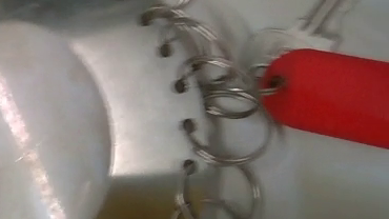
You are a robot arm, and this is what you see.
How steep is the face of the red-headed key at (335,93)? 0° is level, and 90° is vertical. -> 8°
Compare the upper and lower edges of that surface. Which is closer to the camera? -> lower
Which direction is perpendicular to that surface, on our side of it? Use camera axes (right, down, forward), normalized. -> [0.01, -0.20, -0.98]
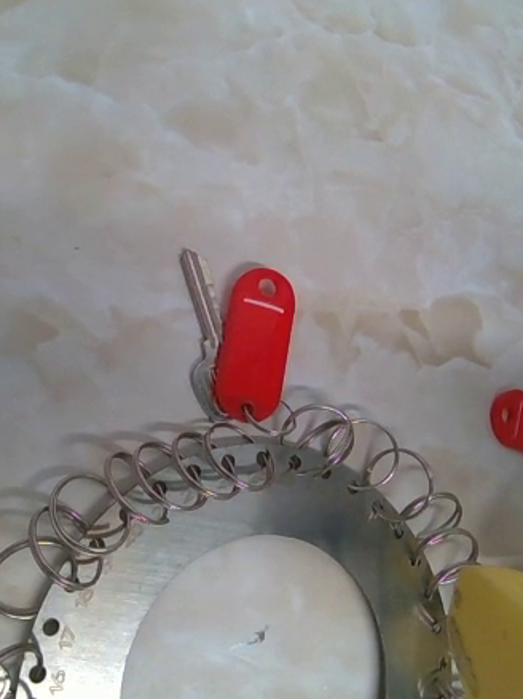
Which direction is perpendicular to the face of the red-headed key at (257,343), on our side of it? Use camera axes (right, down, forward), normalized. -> [0.44, -0.19, -0.88]
